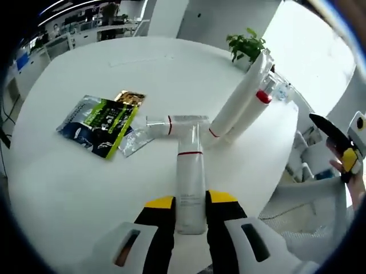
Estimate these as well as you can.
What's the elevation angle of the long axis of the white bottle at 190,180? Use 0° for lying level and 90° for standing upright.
1 degree
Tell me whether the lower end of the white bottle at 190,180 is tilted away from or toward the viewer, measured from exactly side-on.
toward the viewer
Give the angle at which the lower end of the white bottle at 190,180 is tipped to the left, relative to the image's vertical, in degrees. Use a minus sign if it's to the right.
0
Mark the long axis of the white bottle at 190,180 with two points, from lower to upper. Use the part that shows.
190,234 and 189,124
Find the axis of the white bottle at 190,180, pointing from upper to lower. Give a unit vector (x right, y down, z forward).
x=-0.02, y=0.82, z=-0.57
